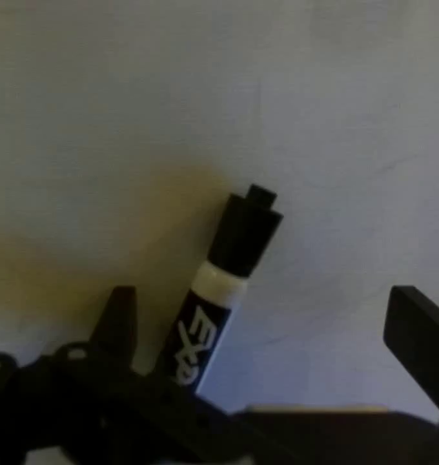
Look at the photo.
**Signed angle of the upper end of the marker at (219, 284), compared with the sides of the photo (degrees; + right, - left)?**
24

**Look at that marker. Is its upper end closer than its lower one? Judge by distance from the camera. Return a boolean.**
True

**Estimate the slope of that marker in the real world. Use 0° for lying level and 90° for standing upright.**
0°

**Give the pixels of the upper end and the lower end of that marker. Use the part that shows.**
(263, 188) and (175, 383)

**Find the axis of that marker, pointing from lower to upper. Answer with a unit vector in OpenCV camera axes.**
x=0.40, y=-0.91, z=-0.11

